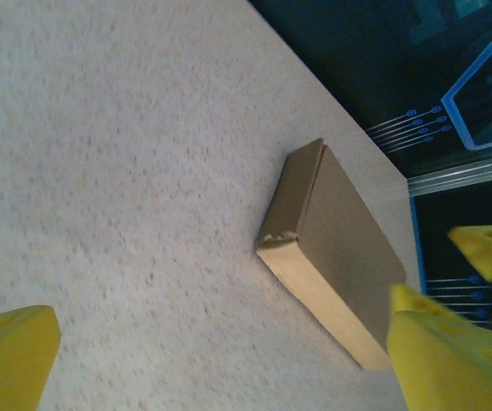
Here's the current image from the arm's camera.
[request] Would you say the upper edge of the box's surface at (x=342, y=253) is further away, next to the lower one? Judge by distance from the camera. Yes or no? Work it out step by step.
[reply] Normal (right, down, forward): (0.74, -0.21, -0.64)
Result: yes
